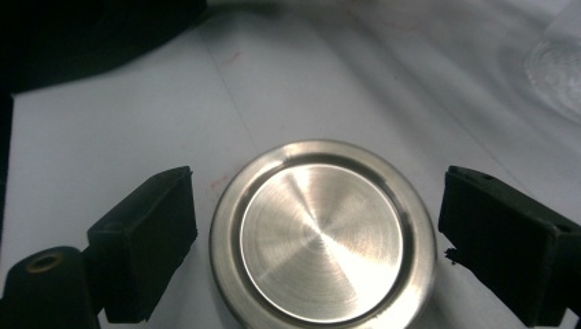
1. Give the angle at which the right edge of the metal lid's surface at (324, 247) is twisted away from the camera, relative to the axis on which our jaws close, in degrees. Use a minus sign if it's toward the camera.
-3
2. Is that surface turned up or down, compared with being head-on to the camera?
Up
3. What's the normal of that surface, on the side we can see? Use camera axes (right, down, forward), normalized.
(-0.04, -0.48, -0.87)
